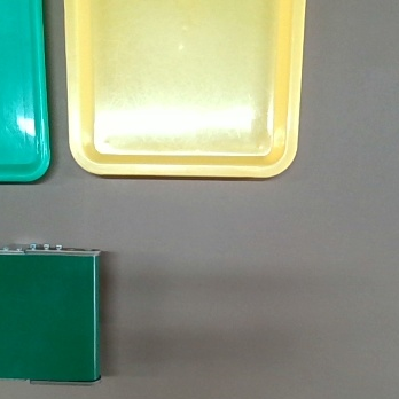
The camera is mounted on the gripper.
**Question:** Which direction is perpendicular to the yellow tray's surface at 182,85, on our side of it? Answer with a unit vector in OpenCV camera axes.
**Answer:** (0.04, 0.05, -1.00)

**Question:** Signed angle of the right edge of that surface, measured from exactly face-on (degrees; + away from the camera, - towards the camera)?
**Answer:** 0

